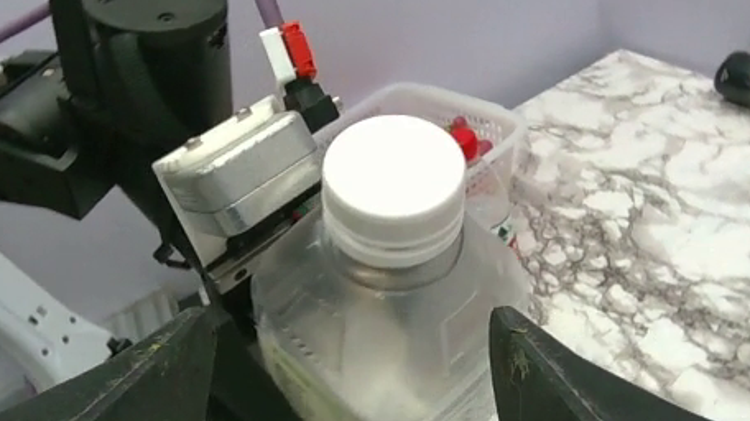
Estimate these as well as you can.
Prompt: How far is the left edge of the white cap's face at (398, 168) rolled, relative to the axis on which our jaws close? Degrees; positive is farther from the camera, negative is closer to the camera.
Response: 2

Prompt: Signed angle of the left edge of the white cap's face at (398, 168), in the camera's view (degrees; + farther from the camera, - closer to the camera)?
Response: 1

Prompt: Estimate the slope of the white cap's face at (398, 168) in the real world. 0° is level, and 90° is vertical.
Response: 20°

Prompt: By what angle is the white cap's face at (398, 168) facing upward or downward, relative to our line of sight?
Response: 46° upward

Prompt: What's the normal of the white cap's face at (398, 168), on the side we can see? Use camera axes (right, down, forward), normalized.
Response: x=-0.04, y=-0.67, z=-0.74

